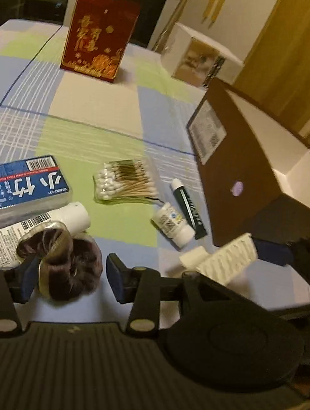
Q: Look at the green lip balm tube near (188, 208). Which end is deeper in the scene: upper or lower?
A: Upper
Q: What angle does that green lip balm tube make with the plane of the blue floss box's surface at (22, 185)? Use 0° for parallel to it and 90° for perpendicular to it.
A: 4 degrees
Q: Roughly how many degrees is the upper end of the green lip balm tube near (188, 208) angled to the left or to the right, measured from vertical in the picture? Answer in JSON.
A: {"direction": "left", "degrees": 27}
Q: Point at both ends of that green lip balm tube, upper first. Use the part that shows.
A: (173, 179) and (202, 237)
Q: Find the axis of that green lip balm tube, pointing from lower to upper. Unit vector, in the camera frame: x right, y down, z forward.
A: x=-0.44, y=-0.86, z=0.24
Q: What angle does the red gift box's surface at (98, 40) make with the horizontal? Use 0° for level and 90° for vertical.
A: 89 degrees
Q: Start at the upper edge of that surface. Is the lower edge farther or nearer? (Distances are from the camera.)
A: Farther
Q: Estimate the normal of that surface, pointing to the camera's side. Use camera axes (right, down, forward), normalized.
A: x=0.02, y=0.81, z=-0.58
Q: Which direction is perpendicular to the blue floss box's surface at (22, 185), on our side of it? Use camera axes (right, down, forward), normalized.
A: x=0.48, y=-0.52, z=-0.71
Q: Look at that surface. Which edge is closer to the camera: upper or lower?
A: Lower
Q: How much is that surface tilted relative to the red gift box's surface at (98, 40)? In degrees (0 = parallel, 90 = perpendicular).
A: 90 degrees
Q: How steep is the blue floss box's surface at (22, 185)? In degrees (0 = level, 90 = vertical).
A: 1 degree
